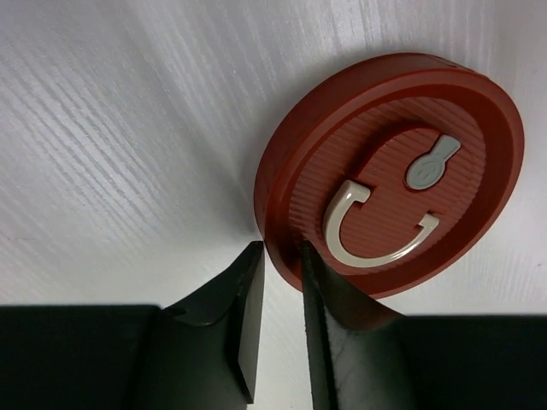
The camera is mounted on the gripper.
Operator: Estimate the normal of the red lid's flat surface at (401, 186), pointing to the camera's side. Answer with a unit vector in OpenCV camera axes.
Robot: (0.23, 0.57, -0.79)
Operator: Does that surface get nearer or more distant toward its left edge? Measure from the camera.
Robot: Nearer
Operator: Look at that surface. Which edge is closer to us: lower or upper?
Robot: The upper edge
